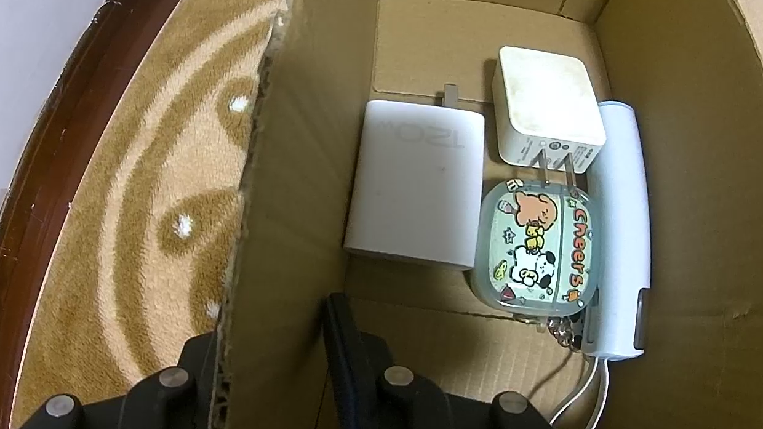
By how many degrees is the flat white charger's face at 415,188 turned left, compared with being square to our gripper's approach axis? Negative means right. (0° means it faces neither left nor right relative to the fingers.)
20

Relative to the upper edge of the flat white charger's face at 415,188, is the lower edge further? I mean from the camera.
no

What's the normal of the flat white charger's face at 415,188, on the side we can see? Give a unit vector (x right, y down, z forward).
x=-0.05, y=-0.20, z=-0.98

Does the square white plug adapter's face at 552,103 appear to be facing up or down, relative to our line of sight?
up

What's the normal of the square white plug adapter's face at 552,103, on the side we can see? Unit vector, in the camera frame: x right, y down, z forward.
x=-0.04, y=-0.35, z=-0.94

